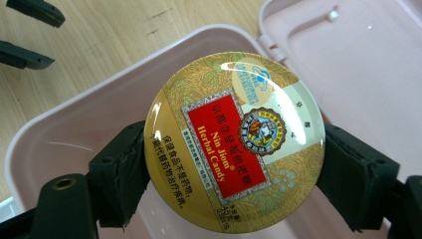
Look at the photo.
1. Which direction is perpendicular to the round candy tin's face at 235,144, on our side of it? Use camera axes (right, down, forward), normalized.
(-0.02, 0.02, -1.00)
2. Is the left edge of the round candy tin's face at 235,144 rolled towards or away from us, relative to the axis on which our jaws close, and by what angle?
1° away from us
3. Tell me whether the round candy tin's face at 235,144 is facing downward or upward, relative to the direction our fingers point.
upward
